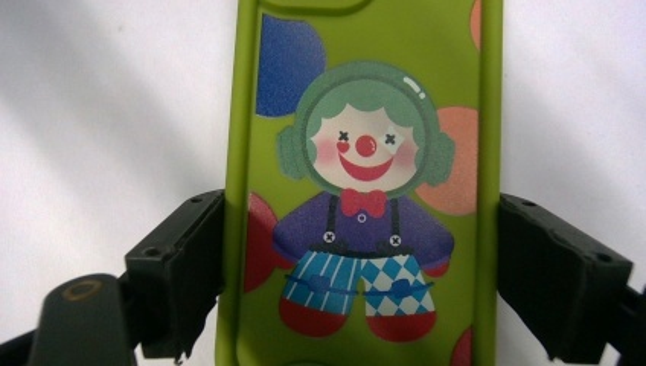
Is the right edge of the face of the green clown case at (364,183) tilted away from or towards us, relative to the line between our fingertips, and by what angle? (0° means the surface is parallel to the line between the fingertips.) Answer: towards by 2 degrees
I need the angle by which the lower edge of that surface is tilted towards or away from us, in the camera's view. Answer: towards by 4 degrees
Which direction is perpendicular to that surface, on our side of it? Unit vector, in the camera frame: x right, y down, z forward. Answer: x=-0.02, y=-0.07, z=-1.00
